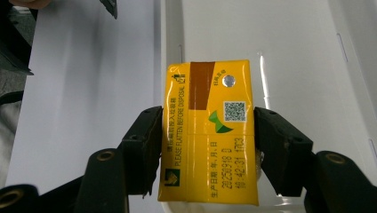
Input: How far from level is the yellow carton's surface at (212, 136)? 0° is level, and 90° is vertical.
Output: 3°
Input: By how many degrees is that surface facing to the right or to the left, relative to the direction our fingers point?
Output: 9° left
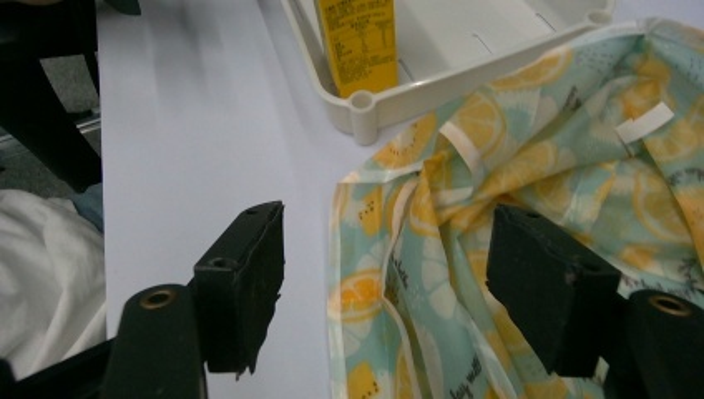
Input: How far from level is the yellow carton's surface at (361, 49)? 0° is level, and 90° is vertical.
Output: 87°
